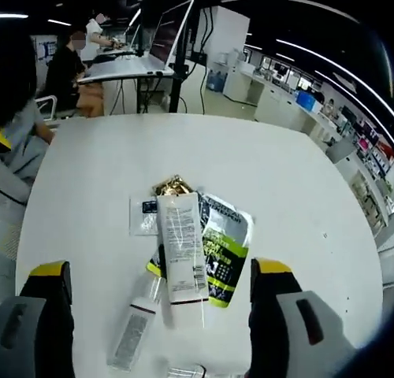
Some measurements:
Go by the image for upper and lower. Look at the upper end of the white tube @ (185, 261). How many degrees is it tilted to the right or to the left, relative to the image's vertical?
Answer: 7° left
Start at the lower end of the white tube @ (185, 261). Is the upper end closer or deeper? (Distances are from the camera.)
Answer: deeper
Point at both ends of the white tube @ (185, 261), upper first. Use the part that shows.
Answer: (175, 194) and (192, 328)
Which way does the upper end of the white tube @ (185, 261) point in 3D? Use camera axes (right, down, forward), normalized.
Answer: x=-0.20, y=-0.71, z=0.67
